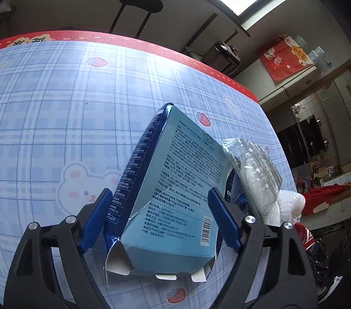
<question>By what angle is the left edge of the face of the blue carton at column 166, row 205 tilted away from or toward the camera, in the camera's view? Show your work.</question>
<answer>Normal (right, down, forward): [0.64, -0.26, -0.72]
Result: 37 degrees toward</answer>
